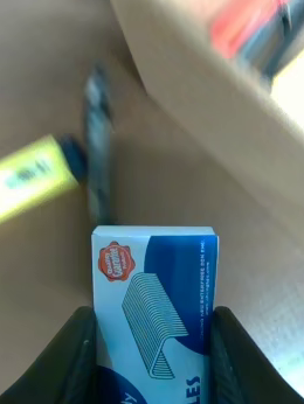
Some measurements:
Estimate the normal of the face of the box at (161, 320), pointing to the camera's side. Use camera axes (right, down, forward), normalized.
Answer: x=-0.12, y=0.04, z=-0.99
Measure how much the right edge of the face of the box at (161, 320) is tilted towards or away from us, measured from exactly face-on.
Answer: 6 degrees towards.
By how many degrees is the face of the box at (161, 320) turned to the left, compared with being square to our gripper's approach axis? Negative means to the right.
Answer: 8
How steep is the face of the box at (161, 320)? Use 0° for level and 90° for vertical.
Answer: 13 degrees.
